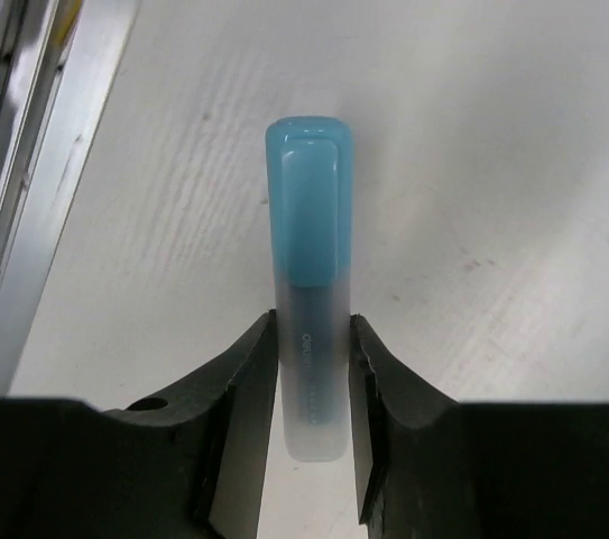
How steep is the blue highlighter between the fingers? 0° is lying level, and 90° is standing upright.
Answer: 11°.
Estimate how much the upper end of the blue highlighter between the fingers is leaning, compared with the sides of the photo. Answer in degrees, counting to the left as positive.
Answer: 0
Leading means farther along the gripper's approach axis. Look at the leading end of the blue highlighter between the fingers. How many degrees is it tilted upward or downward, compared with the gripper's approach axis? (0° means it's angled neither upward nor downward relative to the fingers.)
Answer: Up by 65°.
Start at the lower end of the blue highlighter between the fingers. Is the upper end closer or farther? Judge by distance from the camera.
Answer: Closer.
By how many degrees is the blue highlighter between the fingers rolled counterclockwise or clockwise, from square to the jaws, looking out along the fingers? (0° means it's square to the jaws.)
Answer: 0°.
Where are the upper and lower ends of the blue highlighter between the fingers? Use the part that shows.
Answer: (311, 117) and (313, 461)
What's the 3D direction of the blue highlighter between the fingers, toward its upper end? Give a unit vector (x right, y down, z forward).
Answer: x=-0.01, y=-0.90, z=-0.43
